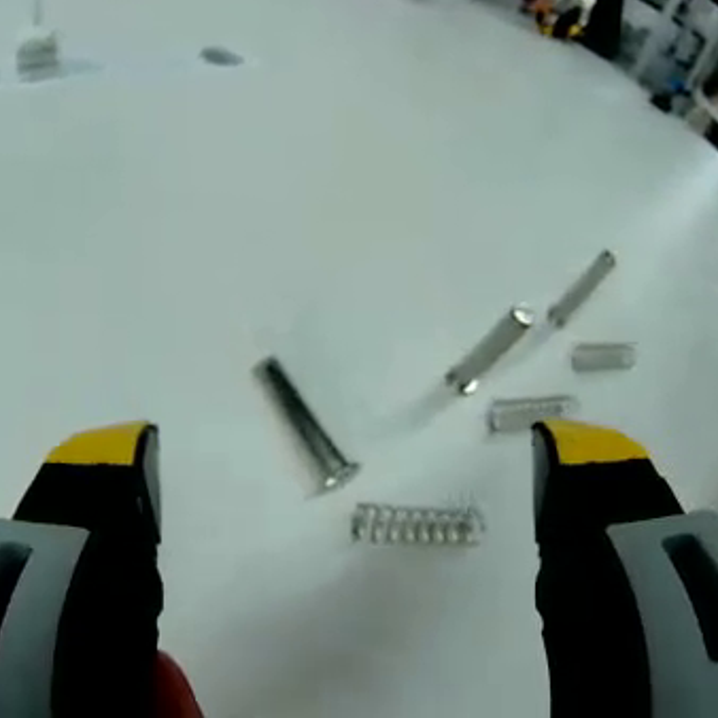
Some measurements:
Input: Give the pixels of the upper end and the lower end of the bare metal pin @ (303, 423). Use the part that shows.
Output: (264, 361) and (344, 483)
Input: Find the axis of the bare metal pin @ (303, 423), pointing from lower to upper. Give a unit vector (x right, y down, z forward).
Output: x=-0.56, y=-0.76, z=0.33
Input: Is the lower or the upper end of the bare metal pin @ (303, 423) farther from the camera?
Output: Upper.
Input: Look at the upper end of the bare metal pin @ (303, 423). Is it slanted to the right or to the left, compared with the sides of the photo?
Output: Left.
